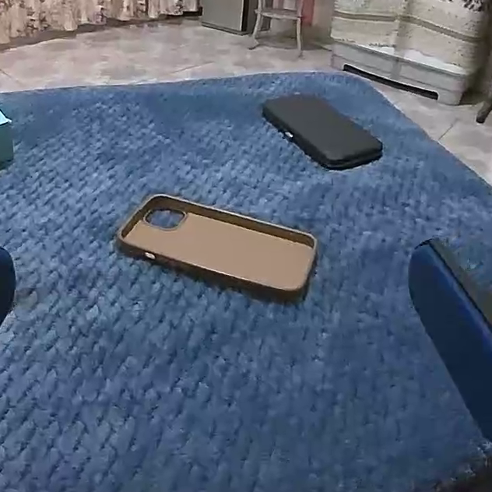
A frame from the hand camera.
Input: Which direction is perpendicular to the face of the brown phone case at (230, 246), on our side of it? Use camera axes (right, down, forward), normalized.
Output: x=0.09, y=-0.78, z=-0.62
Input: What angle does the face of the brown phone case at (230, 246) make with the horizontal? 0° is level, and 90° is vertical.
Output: 2 degrees.
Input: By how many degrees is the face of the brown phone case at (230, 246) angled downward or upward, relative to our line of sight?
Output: 52 degrees up.
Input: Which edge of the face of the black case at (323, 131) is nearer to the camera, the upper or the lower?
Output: Lower.
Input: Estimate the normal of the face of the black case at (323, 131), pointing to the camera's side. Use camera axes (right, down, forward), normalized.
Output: x=0.06, y=-0.73, z=-0.69
